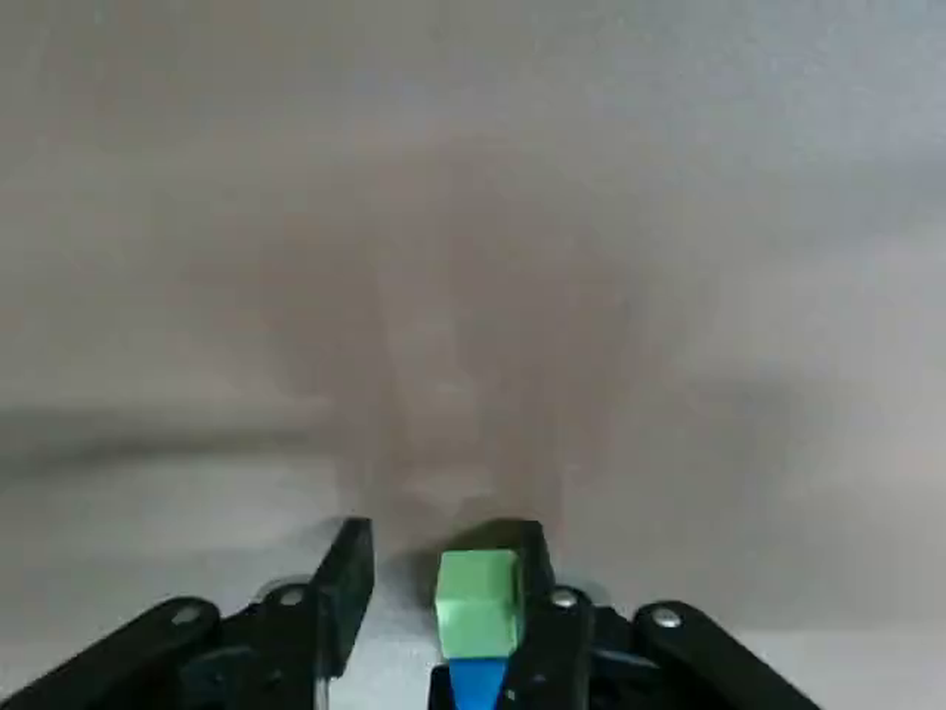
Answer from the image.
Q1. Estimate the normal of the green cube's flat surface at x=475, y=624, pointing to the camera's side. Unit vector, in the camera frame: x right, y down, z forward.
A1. (-0.07, 0.19, -0.98)

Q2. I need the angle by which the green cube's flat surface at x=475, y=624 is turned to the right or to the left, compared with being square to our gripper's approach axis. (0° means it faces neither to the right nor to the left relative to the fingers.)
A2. left by 3 degrees

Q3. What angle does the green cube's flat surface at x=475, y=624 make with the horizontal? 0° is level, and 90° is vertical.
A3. 5 degrees

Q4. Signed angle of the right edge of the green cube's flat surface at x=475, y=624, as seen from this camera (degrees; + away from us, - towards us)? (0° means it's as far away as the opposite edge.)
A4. -5

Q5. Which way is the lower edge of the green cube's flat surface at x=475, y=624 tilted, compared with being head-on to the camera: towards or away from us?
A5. away

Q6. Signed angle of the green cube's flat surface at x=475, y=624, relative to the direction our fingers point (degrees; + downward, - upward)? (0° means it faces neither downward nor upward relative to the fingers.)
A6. 4

